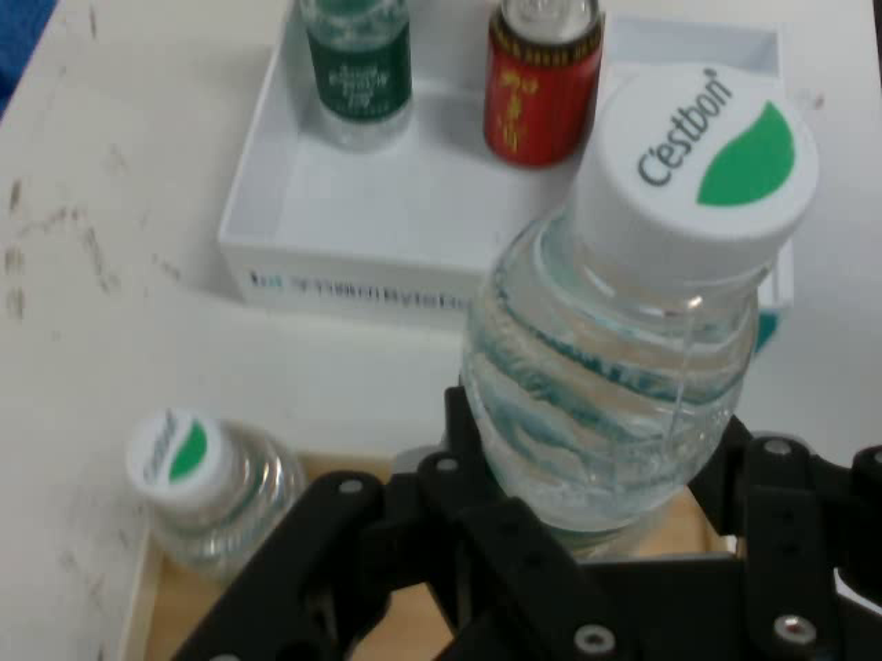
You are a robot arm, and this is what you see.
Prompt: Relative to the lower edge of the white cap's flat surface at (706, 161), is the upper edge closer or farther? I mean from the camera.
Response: farther

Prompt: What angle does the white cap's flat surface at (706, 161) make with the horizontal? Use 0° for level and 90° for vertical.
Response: 2°

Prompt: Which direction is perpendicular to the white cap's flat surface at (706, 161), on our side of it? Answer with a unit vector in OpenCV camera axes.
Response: x=-0.02, y=-0.41, z=-0.91

